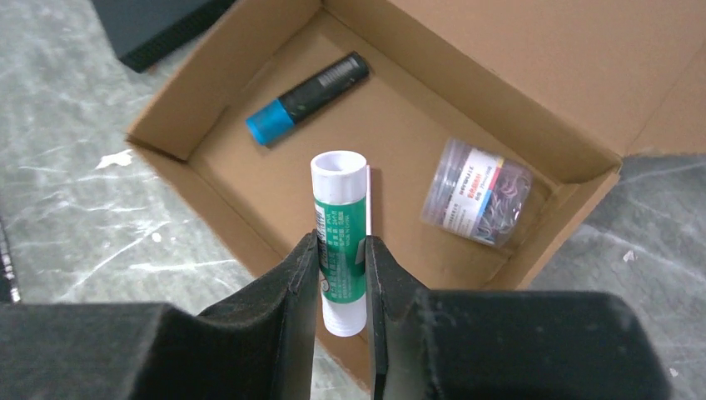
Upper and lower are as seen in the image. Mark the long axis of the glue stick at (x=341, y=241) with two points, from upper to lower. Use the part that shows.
(x=338, y=151) and (x=345, y=336)
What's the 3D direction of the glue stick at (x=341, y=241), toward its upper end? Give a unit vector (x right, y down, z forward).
[-0.02, -0.88, -0.48]
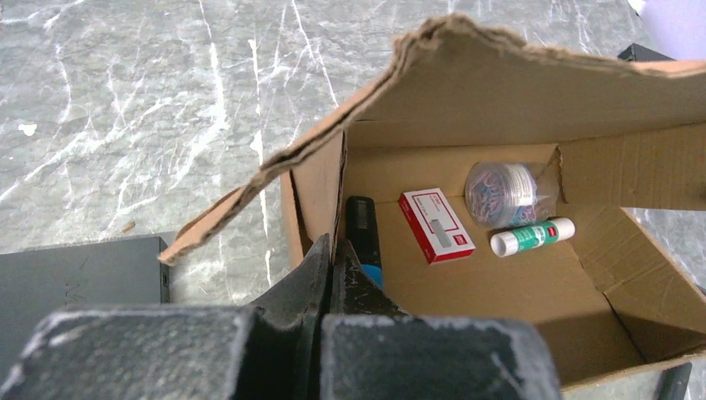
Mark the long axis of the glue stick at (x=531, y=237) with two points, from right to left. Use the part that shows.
(x=574, y=226) and (x=491, y=247)
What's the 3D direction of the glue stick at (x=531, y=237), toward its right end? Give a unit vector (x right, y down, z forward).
[0.94, -0.17, 0.29]
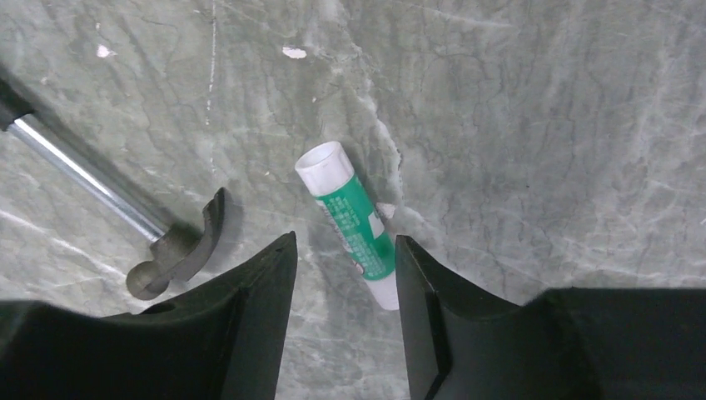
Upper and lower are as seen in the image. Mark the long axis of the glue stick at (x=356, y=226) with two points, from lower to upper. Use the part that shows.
(x=398, y=308) and (x=316, y=146)
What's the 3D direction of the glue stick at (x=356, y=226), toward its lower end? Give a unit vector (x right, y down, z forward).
[0.39, 0.81, 0.44]
